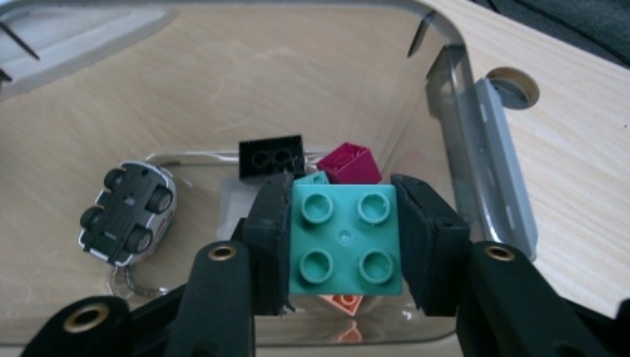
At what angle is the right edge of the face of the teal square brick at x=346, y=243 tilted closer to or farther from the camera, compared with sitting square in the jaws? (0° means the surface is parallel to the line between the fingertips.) closer to the camera by 1 degree
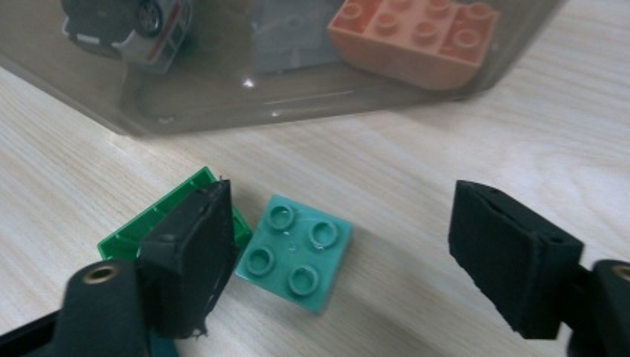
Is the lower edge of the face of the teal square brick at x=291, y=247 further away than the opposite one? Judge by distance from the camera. no
